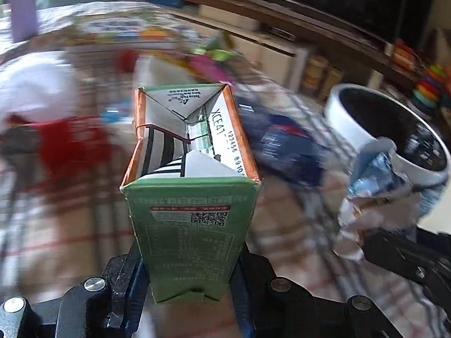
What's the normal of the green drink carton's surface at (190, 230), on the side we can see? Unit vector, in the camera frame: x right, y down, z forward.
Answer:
(0.05, 0.69, -0.72)
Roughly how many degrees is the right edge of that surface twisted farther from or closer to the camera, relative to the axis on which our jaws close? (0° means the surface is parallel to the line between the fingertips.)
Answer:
closer to the camera by 3°
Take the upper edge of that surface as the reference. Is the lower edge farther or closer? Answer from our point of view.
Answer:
farther
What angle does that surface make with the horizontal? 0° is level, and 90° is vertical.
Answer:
90°
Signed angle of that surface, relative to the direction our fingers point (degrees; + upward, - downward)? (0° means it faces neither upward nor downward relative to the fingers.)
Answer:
-28
